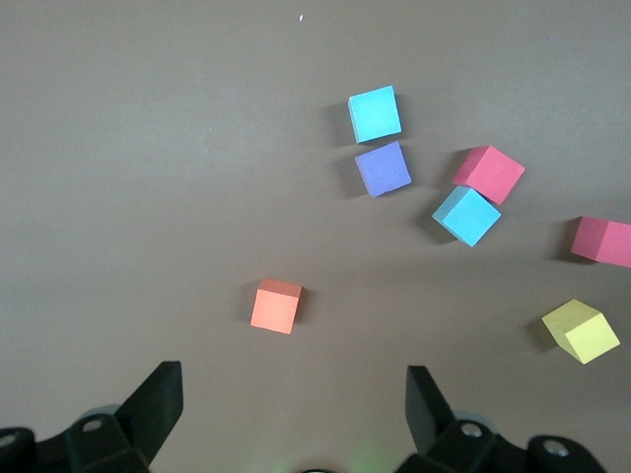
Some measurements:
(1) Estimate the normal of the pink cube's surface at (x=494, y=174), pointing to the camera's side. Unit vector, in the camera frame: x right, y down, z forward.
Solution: (-0.03, 0.17, -0.98)
